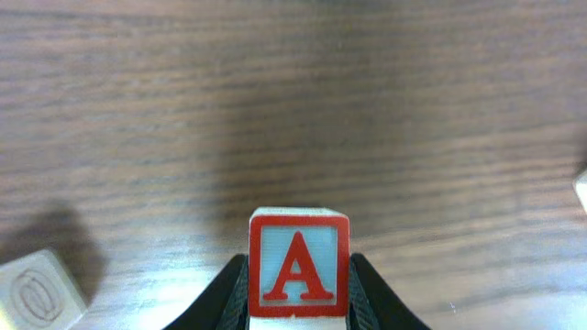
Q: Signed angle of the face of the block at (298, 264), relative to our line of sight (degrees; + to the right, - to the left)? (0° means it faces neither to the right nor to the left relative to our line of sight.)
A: 9
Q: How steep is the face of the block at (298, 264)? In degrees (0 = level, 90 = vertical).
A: 6 deg
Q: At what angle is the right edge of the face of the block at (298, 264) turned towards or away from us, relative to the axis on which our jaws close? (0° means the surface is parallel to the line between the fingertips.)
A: 8 deg away
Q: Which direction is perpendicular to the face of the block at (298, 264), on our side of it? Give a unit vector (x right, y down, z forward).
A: [0.13, -0.12, -0.98]
